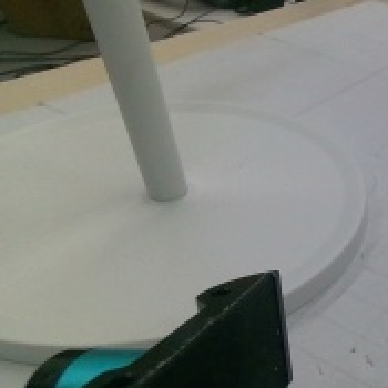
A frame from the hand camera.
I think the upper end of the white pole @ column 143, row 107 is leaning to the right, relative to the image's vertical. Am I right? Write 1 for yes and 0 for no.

0

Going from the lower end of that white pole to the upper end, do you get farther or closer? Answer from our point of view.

Closer

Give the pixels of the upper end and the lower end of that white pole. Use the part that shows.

column 110, row 0 and column 170, row 199

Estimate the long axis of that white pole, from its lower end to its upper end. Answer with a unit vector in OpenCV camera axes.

(-0.16, -0.84, -0.52)

